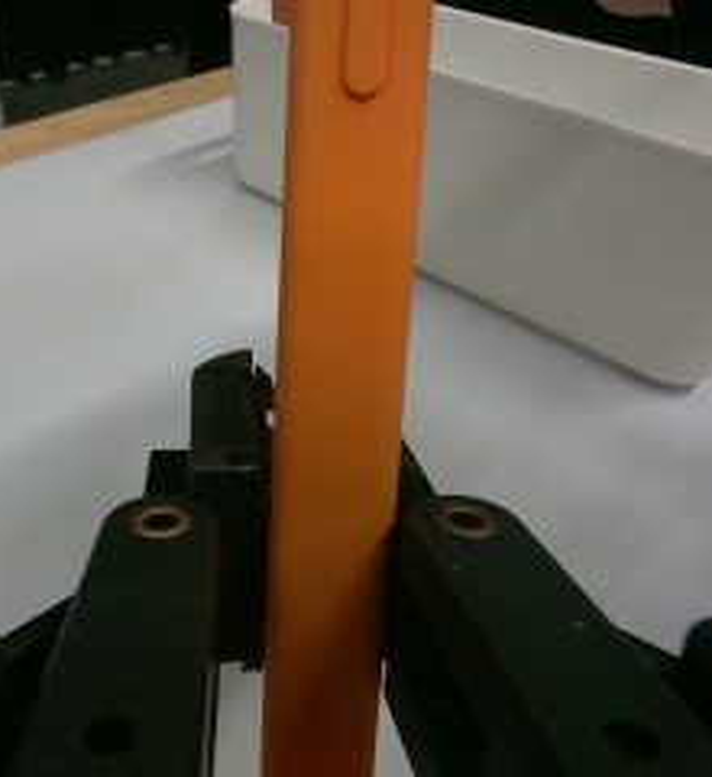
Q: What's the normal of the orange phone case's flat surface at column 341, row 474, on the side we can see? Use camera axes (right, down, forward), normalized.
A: [0.20, 0.20, -0.96]
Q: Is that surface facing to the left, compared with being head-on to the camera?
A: no
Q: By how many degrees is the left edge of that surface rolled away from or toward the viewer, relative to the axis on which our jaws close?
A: 0 deg
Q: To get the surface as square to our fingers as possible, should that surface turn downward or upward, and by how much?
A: turn it 6 deg downward
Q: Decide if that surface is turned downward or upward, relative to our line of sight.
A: downward
